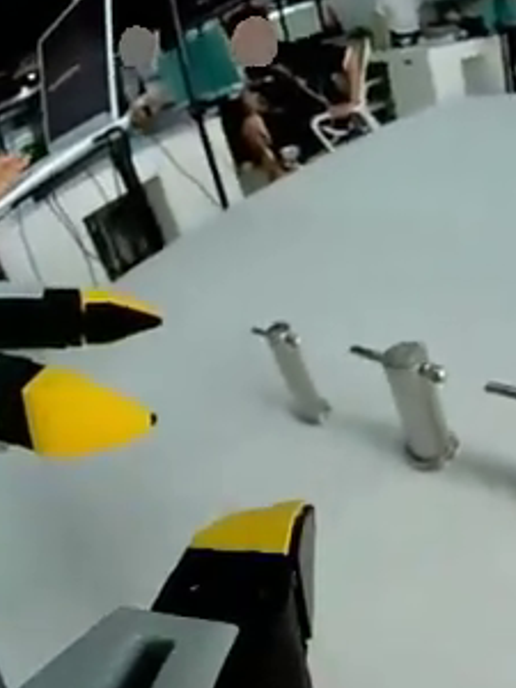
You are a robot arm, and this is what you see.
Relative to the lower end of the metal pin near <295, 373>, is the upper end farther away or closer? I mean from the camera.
closer
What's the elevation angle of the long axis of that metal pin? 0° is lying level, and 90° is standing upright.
88 degrees
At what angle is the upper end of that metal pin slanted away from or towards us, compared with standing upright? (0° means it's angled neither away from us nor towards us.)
2 degrees towards
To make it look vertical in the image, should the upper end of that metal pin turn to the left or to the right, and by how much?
turn it 23 degrees right
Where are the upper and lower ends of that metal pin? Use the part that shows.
<273, 320> and <318, 424>
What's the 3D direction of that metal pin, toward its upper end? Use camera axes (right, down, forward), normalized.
x=-0.34, y=-0.77, z=-0.54
